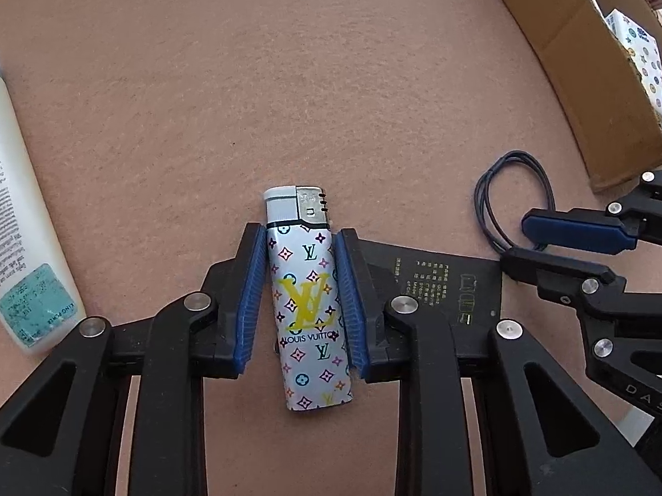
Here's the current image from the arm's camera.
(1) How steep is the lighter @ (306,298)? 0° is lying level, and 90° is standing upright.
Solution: 1 degree
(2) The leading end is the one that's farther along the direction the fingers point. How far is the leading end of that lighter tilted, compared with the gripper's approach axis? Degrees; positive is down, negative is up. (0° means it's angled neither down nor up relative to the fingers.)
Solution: -53
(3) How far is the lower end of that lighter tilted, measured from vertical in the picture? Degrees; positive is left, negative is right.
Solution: -8
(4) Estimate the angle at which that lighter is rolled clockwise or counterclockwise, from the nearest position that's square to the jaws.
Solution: counterclockwise by 10 degrees
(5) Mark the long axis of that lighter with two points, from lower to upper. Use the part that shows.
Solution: (323,408) and (290,185)
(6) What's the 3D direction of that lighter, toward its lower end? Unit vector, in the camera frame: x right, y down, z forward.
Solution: x=0.16, y=0.99, z=-0.06
